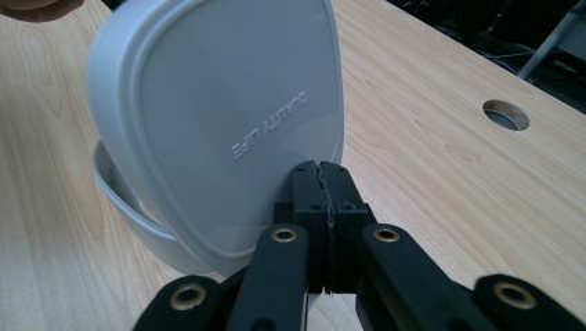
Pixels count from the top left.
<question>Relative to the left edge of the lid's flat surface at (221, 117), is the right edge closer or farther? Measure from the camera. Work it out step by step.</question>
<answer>Normal (right, down, forward): [0.76, 0.23, -0.60]
Result: farther</answer>
